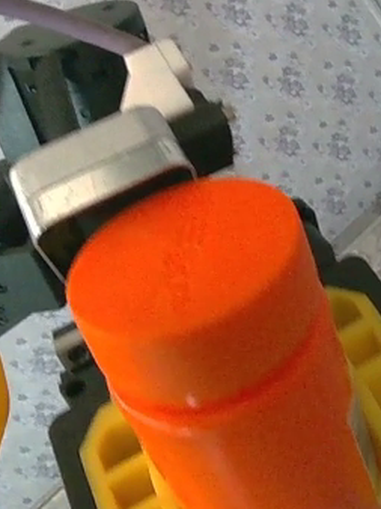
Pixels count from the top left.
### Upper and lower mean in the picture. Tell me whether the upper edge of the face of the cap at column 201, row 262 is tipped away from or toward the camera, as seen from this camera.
Away from the camera.

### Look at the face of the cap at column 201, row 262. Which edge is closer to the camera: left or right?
The right edge.

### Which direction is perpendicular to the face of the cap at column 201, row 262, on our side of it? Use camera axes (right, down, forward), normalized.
[-0.31, -0.74, -0.60]

